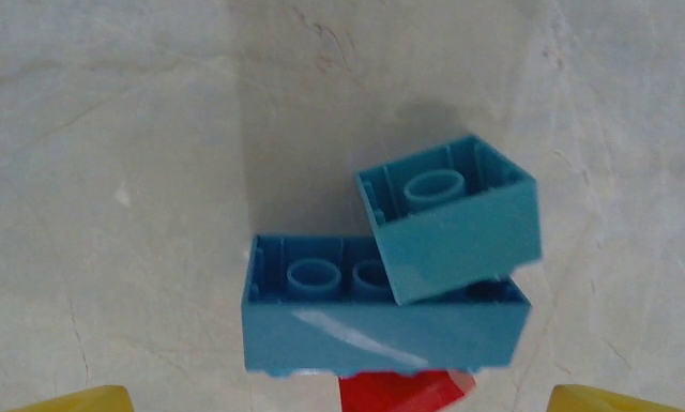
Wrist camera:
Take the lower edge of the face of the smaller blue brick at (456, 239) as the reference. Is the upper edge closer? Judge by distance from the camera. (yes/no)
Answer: yes
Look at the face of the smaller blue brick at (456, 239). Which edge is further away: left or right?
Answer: right
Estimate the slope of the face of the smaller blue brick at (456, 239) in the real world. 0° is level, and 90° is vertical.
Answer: 2°
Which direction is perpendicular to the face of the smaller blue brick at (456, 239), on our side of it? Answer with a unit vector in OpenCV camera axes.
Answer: (0.09, 0.38, -0.92)
